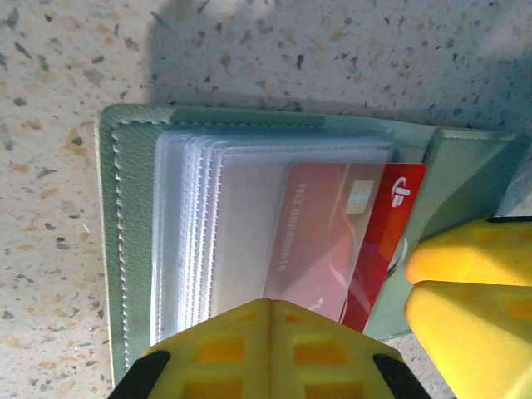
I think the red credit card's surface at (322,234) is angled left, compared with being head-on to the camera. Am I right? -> no
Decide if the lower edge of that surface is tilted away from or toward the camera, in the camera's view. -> away
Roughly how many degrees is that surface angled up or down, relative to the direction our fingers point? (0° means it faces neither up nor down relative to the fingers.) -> 0°
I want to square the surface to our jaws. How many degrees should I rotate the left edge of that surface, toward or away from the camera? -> turn it 28° away from the camera
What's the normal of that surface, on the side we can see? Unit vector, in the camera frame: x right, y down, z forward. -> [0.45, 0.40, -0.80]
